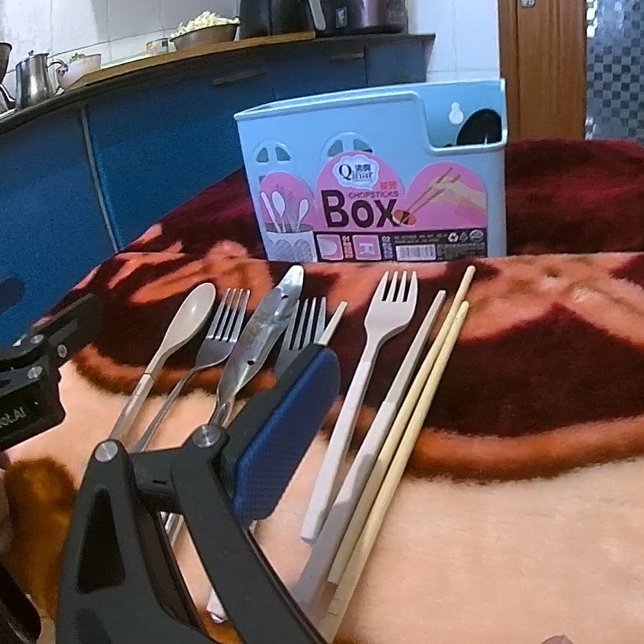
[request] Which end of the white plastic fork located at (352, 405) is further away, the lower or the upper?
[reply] upper
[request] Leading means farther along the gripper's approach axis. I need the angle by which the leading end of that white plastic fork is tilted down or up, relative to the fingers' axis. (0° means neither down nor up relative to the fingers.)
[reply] 11° up
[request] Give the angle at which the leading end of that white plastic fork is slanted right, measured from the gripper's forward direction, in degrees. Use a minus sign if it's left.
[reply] 0
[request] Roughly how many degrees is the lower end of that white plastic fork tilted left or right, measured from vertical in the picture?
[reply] 19° left
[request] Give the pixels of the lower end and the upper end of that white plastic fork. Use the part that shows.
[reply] (308, 542) and (404, 268)
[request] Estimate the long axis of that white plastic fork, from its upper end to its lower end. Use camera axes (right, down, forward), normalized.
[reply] [-0.37, 0.62, -0.70]
